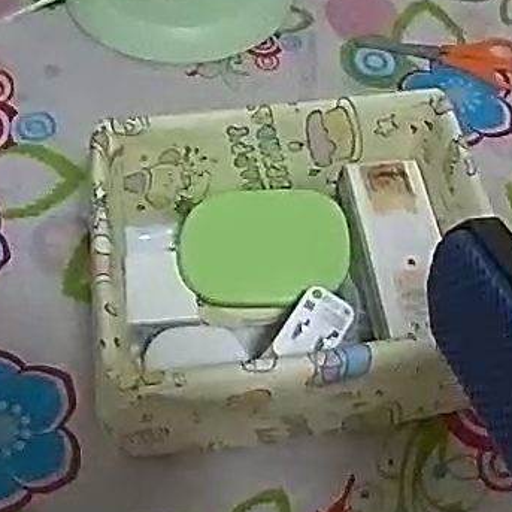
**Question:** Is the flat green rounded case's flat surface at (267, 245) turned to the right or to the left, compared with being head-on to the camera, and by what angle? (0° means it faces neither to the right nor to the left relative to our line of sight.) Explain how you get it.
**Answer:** Normal (right, down, forward): [0.02, -0.52, -0.85]
Result: 2 degrees to the right

